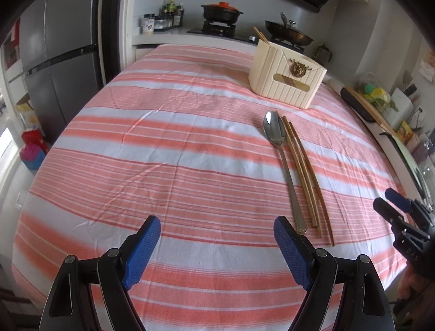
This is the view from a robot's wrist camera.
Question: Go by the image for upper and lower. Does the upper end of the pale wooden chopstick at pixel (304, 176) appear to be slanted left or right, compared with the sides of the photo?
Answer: Left.

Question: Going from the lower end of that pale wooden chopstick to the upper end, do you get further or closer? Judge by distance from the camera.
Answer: Further.

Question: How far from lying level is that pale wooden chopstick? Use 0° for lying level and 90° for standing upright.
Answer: 0 deg.

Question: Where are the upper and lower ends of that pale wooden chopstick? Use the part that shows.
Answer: (281, 116) and (319, 238)

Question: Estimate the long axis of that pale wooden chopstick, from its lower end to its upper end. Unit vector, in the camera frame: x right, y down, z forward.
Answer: (0.03, -0.77, 0.63)

